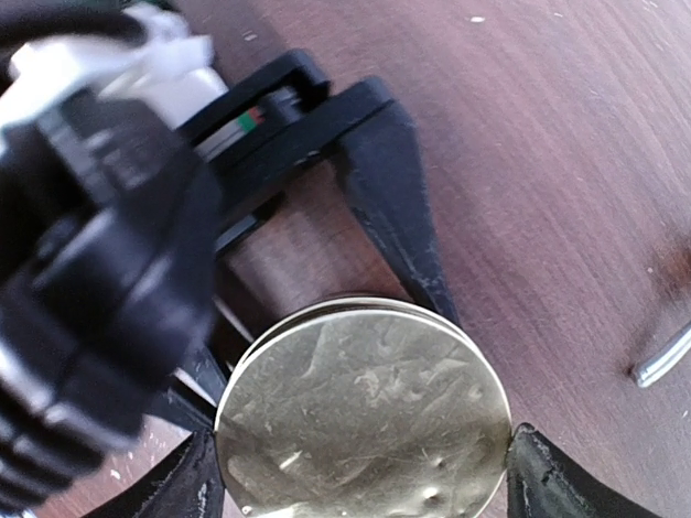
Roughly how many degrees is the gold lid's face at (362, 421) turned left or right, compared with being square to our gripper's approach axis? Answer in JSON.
{"direction": "right", "degrees": 3}
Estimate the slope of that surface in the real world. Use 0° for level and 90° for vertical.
1 deg
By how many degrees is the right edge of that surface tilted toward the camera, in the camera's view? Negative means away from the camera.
-3
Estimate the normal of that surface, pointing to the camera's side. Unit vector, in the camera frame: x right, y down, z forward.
x=0.00, y=-0.01, z=-1.00
